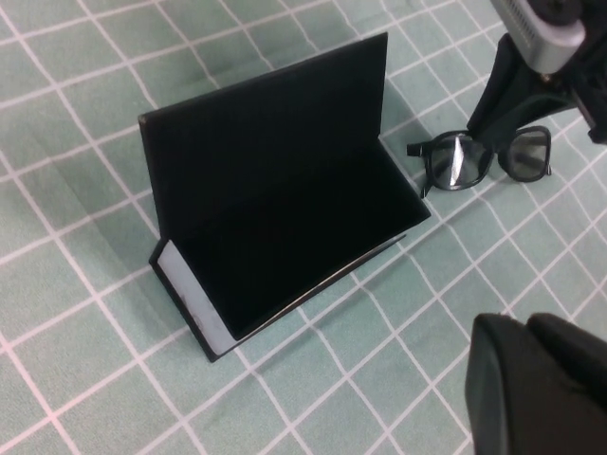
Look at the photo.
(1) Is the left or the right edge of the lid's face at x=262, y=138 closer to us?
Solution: the left edge
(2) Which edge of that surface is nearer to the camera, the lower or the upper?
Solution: the upper edge
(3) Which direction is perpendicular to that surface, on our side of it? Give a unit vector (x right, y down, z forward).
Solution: x=0.66, y=0.53, z=-0.53
